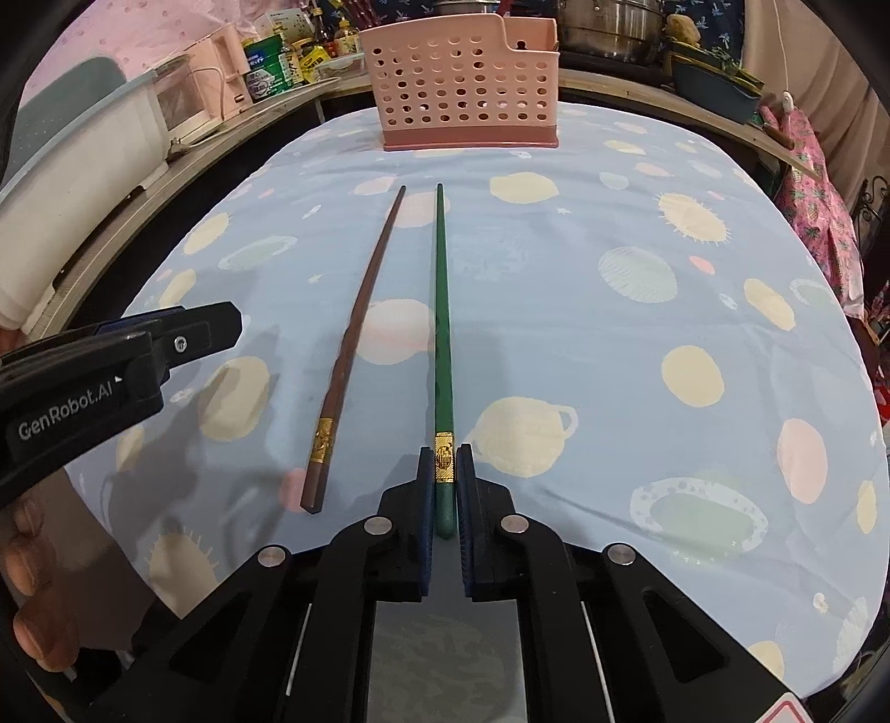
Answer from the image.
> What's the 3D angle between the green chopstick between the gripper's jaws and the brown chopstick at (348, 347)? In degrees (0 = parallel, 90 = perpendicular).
6°.
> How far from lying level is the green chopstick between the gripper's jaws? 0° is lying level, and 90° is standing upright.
1°.
